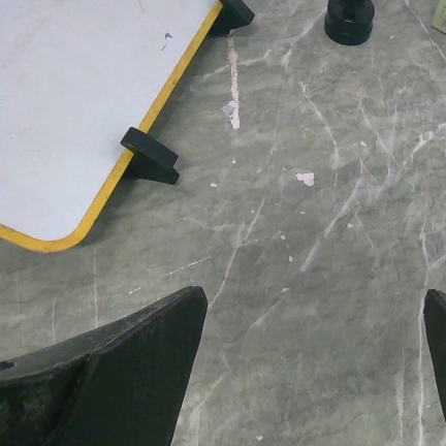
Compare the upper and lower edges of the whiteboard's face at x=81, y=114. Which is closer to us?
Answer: lower
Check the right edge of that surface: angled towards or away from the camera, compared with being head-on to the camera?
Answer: away
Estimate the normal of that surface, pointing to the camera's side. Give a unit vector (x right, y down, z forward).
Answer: x=0.42, y=-0.25, z=-0.87
